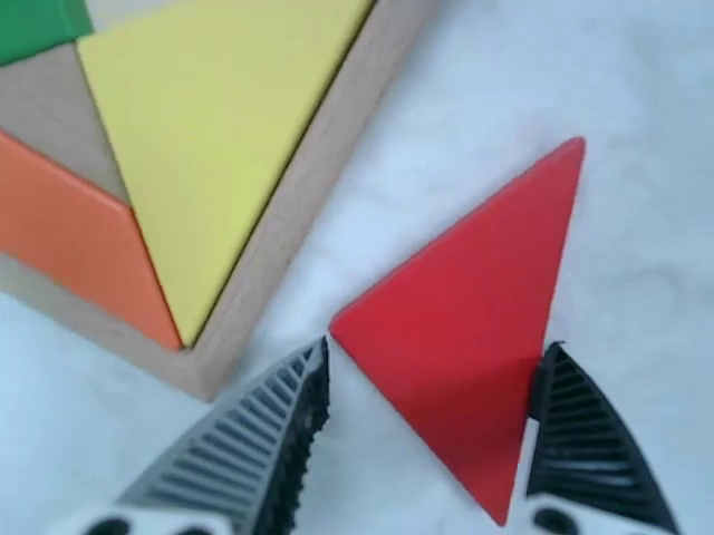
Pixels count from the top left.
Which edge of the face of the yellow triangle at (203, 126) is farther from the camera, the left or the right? The left edge
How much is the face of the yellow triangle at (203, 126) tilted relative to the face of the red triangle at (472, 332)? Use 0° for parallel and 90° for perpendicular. 3 degrees
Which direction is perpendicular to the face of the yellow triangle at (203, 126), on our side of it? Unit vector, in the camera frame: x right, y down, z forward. (-0.11, 0.23, -0.97)
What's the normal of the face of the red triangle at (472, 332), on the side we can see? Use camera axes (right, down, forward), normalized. (-0.10, 0.28, -0.95)
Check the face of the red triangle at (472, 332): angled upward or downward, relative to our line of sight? Downward
